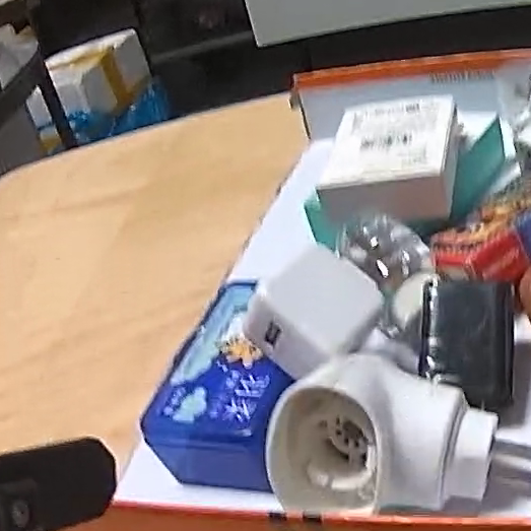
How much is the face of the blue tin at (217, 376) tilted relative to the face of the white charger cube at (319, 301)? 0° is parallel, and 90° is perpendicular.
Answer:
34°
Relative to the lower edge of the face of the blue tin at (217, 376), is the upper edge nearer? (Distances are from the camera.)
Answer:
No
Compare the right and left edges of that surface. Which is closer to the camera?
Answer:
Right
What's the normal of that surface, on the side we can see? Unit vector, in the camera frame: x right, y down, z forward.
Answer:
x=-0.32, y=-0.79, z=-0.53
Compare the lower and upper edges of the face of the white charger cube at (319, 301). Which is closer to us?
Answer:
Lower
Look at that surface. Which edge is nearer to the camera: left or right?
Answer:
Left
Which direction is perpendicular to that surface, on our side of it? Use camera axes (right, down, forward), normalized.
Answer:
x=0.19, y=-0.61, z=-0.77
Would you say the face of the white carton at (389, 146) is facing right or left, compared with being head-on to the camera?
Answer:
Left
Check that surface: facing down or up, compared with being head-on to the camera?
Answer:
Up
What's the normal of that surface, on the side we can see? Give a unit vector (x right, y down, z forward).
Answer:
x=-0.31, y=-0.78, z=-0.55
